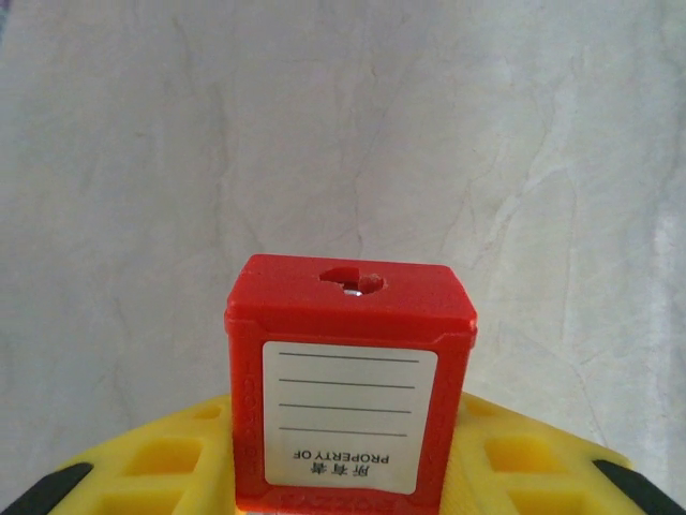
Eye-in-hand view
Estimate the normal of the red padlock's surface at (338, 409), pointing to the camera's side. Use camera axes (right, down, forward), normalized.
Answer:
[0.00, 0.33, -0.94]
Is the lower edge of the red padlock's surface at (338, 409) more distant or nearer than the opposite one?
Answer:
more distant
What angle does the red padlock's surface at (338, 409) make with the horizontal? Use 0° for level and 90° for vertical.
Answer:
34 degrees
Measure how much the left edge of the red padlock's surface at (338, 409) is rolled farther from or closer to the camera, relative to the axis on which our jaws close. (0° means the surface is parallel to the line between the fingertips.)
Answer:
1 degree farther
